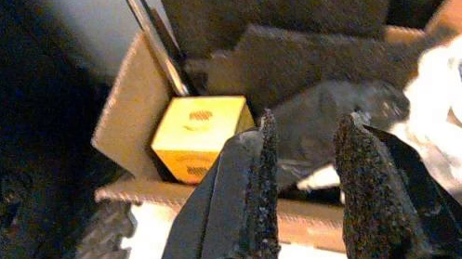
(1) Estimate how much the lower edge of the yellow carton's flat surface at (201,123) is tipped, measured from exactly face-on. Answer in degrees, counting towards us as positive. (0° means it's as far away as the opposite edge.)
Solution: 36
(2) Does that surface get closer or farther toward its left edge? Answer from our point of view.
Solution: Farther
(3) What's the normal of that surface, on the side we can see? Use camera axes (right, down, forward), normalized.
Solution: [-0.28, -0.55, -0.79]
